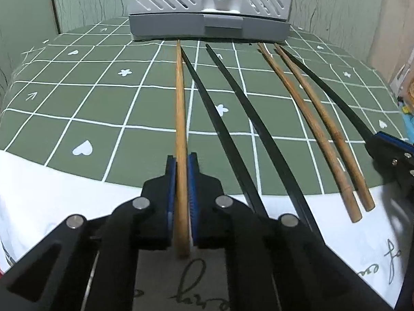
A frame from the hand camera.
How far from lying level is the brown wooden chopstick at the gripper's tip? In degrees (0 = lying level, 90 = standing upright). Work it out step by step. Ends: lower (183,256); upper (178,40)
Axis, upper to lower (right, down, forward): [0.10, 0.78, -0.61]
Up: [0.09, -0.60, -0.79]
Result: 1 degree.
